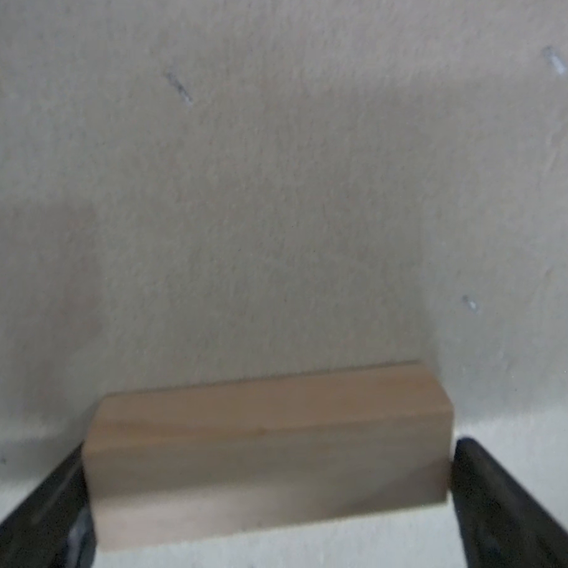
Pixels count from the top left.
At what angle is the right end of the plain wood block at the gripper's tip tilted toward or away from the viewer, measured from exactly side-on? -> Away by 1 degree
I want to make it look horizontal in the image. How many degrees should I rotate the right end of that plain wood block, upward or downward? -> Turn it down by 8 degrees
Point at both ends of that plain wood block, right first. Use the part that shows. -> (458, 431) and (79, 483)
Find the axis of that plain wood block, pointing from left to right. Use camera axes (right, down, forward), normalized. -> (0.99, -0.09, 0.07)
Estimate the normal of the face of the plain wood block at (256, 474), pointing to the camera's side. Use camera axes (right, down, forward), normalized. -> (0.09, 0.41, -0.91)
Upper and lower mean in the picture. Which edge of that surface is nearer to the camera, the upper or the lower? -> Upper
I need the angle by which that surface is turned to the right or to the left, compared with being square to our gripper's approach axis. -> Right by 5 degrees
